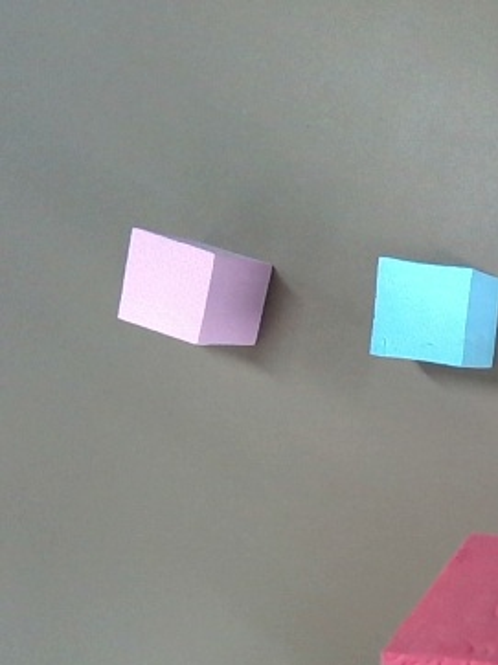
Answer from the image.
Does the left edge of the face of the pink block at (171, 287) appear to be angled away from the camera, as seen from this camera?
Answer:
Yes.
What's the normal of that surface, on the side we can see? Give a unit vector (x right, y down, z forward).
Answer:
[-0.56, -0.01, -0.83]
